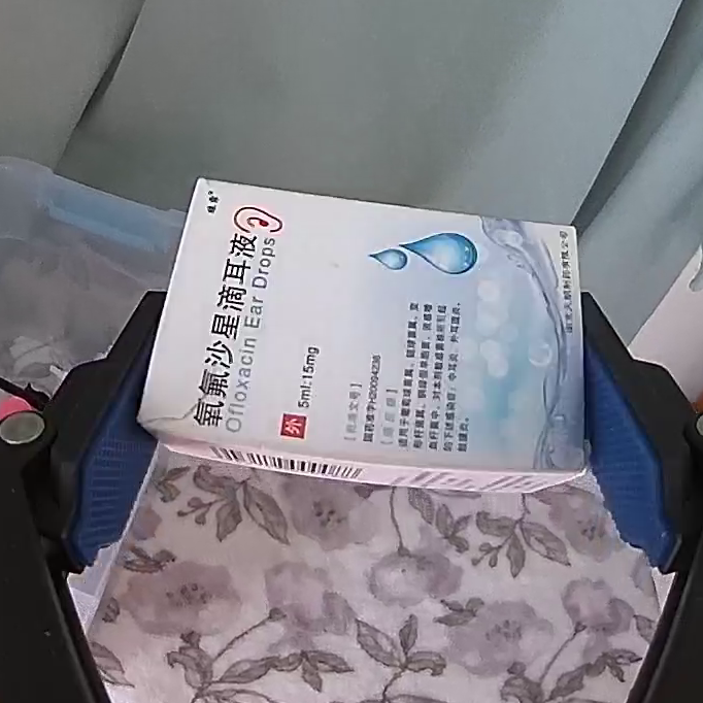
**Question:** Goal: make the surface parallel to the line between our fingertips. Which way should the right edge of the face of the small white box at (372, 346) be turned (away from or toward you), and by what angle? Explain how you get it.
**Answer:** Normal (right, down, forward): x=0.06, y=-0.24, z=-0.97
Line between the fingertips: x=1.00, y=0.00, z=0.00
Result: Turn it 3° toward me.

